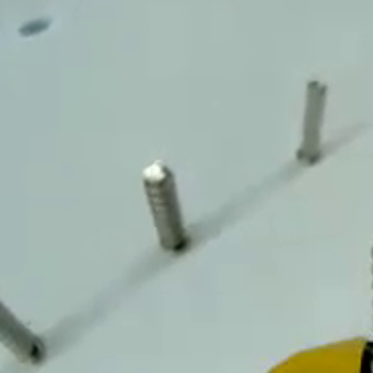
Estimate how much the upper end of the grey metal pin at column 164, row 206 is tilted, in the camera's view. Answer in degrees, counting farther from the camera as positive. -48
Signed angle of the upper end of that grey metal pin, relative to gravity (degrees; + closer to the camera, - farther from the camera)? -2
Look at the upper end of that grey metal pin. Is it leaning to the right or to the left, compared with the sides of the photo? To the left.
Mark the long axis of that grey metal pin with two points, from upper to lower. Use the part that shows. column 154, row 161 and column 177, row 251
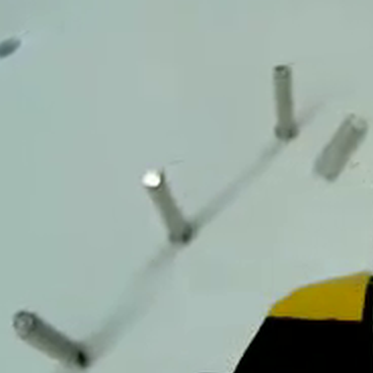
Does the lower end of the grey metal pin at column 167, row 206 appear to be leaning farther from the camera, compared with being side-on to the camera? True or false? True.
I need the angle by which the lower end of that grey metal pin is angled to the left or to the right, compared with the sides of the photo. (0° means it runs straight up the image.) To the right by 28°.
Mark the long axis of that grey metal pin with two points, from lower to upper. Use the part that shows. column 186, row 241 and column 148, row 171
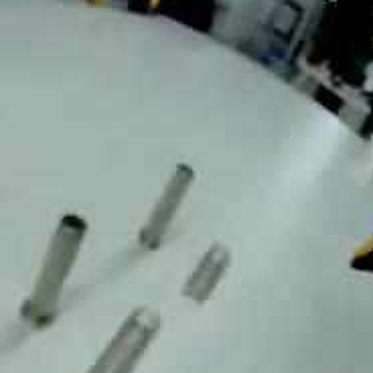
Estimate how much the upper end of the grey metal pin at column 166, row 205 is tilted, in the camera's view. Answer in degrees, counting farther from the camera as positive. -27
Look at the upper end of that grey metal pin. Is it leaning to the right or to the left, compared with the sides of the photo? To the right.
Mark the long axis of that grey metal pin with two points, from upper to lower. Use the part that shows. column 188, row 165 and column 144, row 245
